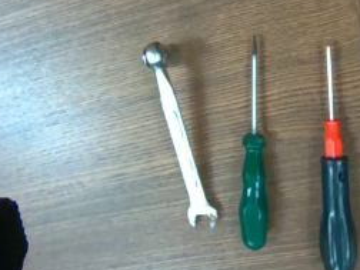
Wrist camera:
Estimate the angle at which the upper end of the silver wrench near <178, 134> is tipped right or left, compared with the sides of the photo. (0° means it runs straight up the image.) left by 16 degrees
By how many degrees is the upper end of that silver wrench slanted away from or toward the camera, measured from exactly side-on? toward by 19 degrees
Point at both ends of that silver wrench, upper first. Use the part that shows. <152, 42> and <206, 231>
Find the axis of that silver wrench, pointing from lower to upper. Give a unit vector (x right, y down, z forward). [-0.27, -0.91, -0.31]
